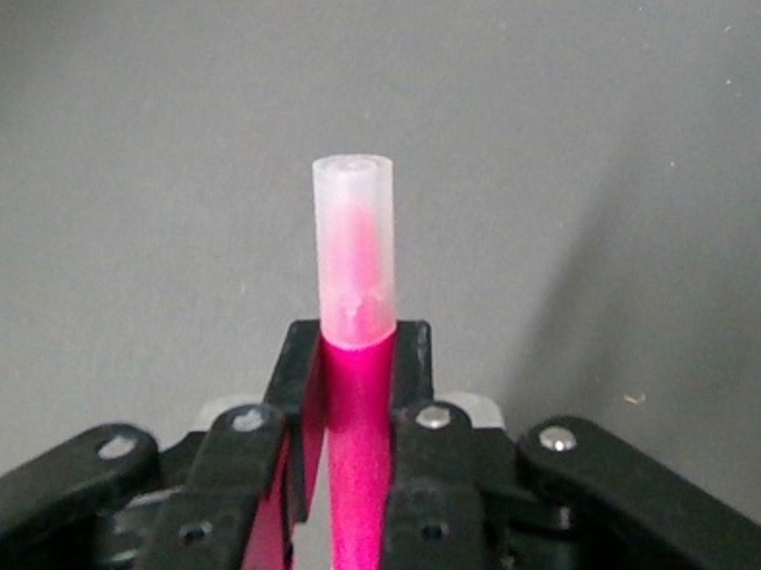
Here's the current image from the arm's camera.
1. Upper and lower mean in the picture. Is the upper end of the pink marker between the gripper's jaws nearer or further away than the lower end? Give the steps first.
Ends: upper (357, 156); lower (359, 569)
Axis, lower to upper (right, down, forward): [0.00, -0.93, -0.36]
Result: Nearer.
